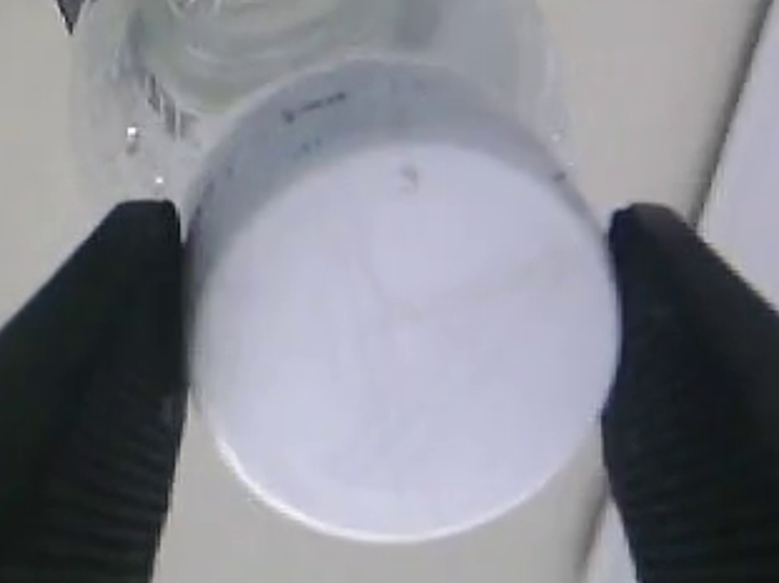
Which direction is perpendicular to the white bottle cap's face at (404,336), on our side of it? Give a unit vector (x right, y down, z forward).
(0.10, 0.39, -0.91)
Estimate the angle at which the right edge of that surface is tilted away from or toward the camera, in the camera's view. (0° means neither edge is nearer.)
away by 7°
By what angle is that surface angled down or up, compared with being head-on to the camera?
down by 25°
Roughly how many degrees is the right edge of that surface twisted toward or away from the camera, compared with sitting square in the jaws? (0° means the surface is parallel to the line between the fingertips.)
away by 5°
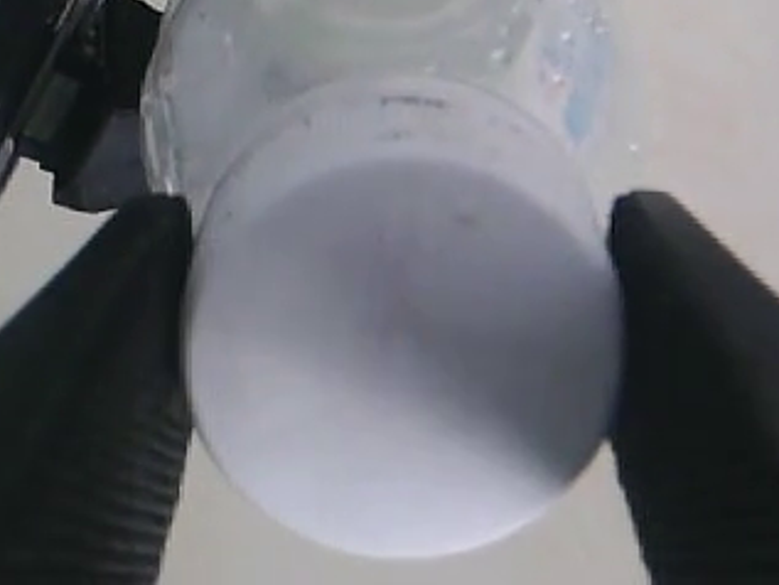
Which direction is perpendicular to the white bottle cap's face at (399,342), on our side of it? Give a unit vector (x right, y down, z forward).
(-0.01, 0.36, -0.93)
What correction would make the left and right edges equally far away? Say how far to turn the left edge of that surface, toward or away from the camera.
0°
